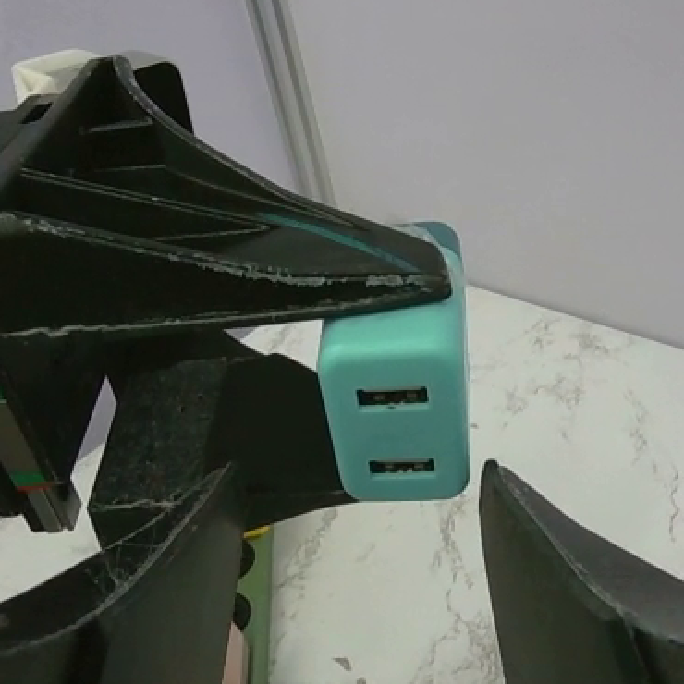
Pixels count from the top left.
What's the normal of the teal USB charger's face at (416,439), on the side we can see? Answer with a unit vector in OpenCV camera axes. [-0.06, 0.56, -0.83]
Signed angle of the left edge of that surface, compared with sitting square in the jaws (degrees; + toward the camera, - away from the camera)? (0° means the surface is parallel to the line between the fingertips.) -2
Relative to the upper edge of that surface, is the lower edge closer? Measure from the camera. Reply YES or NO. NO
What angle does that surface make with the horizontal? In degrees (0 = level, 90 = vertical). 87 degrees
